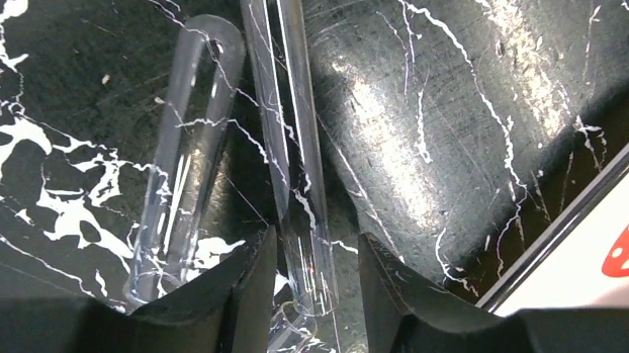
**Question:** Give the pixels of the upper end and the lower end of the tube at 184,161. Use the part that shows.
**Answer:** 217,17 and 152,306

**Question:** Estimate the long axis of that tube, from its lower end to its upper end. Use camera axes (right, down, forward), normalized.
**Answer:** x=0.31, y=-0.90, z=-0.30

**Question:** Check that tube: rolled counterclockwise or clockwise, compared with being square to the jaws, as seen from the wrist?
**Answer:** clockwise

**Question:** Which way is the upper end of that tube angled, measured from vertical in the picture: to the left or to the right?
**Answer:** to the right

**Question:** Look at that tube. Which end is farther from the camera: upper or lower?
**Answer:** the lower end

